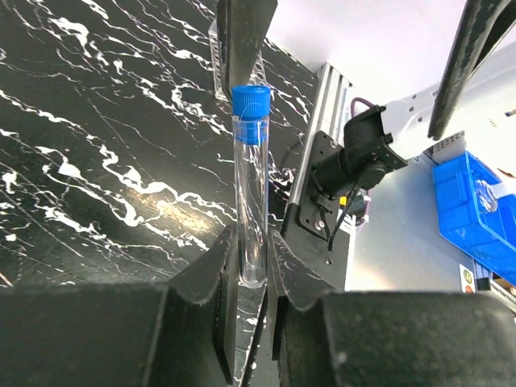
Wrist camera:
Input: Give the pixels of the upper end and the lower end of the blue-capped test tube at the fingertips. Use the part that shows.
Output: <250, 85> and <253, 287>
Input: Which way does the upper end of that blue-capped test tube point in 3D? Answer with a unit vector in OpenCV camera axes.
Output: [-0.01, -0.89, -0.46]
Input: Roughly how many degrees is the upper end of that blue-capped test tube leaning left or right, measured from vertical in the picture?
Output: Left by 1 degree
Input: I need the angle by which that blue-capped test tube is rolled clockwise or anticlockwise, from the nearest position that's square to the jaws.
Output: Anticlockwise by 1 degree
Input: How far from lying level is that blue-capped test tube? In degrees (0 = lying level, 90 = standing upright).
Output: 43 degrees
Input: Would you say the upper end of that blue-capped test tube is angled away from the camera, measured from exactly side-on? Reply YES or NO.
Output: NO
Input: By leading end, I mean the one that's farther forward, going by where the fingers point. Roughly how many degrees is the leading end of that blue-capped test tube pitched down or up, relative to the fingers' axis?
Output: Up by 69 degrees
